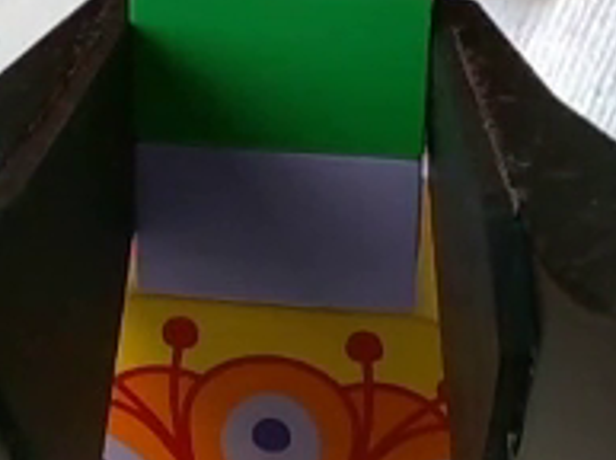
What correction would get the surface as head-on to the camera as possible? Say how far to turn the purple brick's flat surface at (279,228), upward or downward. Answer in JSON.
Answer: {"turn": "up", "degrees": 26}
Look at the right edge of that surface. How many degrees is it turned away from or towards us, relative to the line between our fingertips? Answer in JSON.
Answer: {"direction": "towards", "degrees": 2}
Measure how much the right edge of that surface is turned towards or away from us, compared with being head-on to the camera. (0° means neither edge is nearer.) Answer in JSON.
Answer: {"direction": "towards", "degrees": 6}
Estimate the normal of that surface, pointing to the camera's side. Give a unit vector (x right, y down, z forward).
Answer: (-0.07, 0.44, -0.90)
